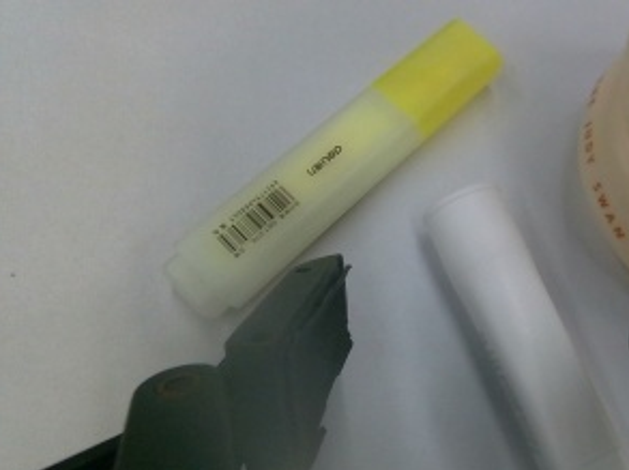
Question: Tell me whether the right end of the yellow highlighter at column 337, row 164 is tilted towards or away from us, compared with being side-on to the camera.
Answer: Away

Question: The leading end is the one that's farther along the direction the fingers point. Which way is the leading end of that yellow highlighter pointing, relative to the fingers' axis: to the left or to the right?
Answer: Right

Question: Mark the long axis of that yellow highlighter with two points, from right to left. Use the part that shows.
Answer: column 485, row 33 and column 185, row 300

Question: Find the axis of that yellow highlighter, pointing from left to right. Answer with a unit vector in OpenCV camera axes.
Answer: x=0.72, y=-0.69, z=0.10

